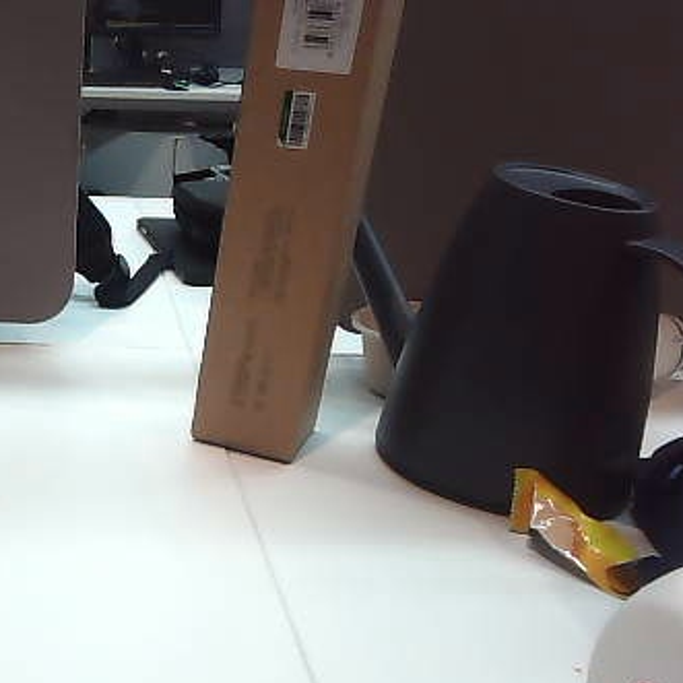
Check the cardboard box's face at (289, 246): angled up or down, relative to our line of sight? down
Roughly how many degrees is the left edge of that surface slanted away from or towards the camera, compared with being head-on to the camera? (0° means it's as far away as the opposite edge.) away by 12 degrees
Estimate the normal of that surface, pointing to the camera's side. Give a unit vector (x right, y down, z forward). [-0.16, 0.24, -0.96]
